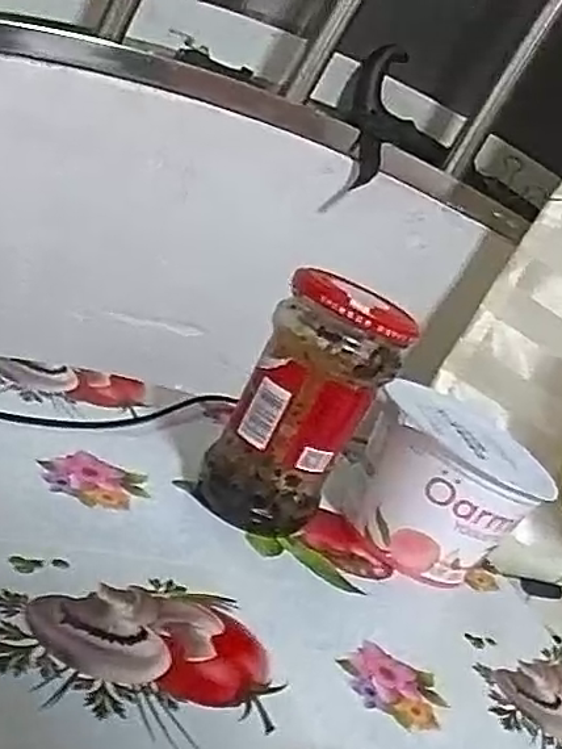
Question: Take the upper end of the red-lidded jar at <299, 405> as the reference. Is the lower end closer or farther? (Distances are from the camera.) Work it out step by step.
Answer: Ends: lower <235, 525>; upper <363, 287>
Axis, upper to lower (right, down, forward): [-0.42, 0.86, 0.28]
Result: farther

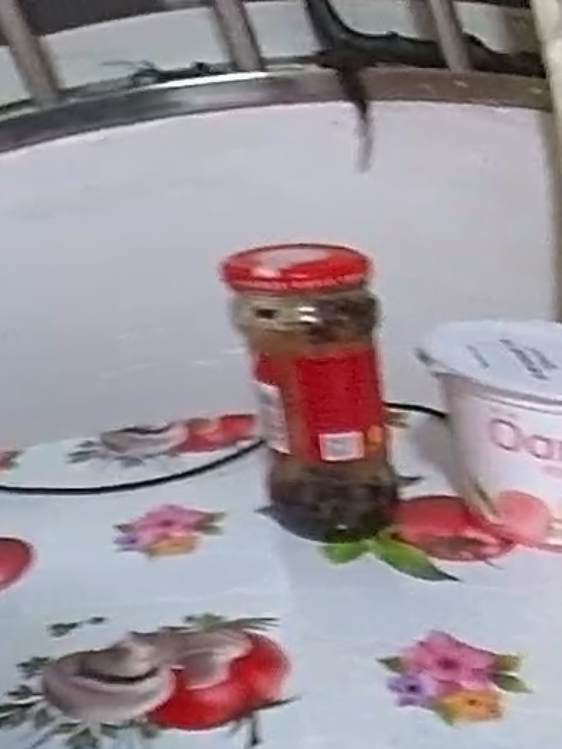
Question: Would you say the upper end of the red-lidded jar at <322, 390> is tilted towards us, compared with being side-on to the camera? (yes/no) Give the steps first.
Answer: Ends: upper <301, 243>; lower <334, 540>
Axis, lower to upper (right, down, forward): [-0.07, -0.94, -0.34]
Result: yes

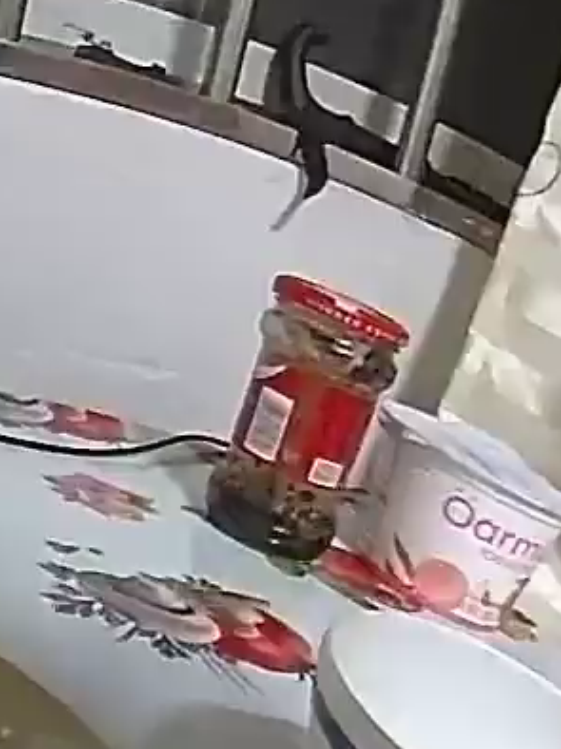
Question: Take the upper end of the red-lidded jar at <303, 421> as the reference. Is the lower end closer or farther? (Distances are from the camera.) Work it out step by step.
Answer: Ends: lower <260, 551>; upper <341, 292>
Axis, upper to lower (right, down, forward): [-0.32, 0.93, 0.15]
Result: farther

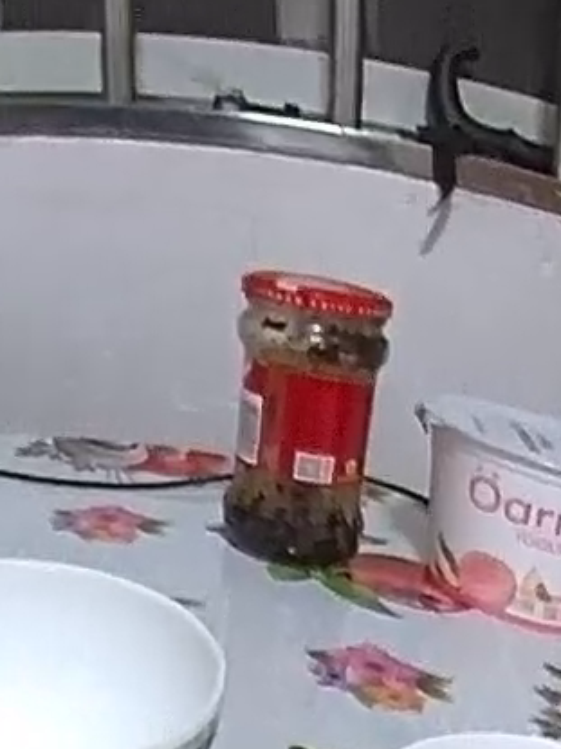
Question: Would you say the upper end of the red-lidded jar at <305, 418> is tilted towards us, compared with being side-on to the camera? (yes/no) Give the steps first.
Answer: Ends: upper <315, 275>; lower <290, 563>
Axis, lower to upper (right, down, forward): [0.11, -0.98, -0.18]
Result: yes

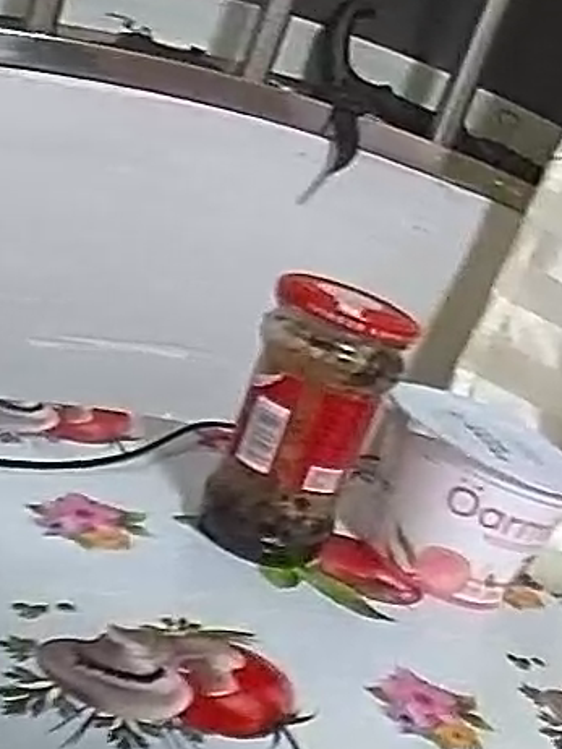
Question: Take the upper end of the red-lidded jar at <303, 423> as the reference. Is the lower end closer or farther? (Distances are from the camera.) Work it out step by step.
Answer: Ends: lower <252, 560>; upper <354, 287>
Axis, upper to lower (right, down, forward): [-0.32, 0.91, 0.26]
Result: farther

